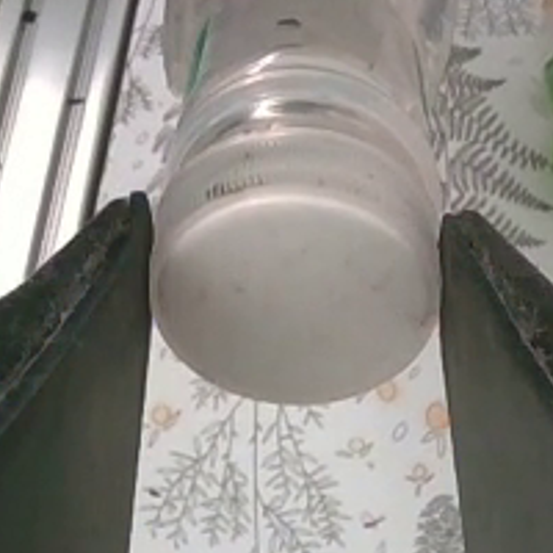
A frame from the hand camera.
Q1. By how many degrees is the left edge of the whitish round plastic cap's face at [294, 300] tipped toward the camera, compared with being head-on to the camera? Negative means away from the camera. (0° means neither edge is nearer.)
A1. 2

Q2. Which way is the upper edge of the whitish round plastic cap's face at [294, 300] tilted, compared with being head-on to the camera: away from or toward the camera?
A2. Toward.

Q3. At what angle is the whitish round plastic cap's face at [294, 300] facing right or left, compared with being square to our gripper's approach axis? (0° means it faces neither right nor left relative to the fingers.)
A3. Right by 3 degrees.

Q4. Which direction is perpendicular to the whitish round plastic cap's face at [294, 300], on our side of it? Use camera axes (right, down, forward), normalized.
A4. (0.02, 0.60, -0.80)

